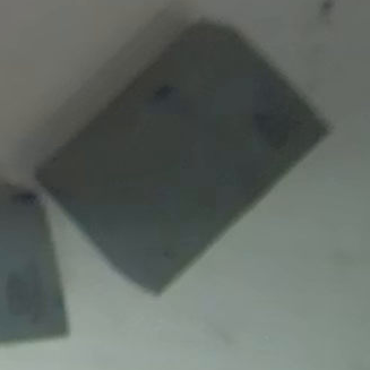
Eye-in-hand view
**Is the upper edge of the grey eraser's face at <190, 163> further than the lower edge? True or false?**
False.

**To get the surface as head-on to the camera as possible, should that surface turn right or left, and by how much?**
Turn it 35° left.

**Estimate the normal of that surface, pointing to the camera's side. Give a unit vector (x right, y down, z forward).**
[0.56, 0.20, -0.81]

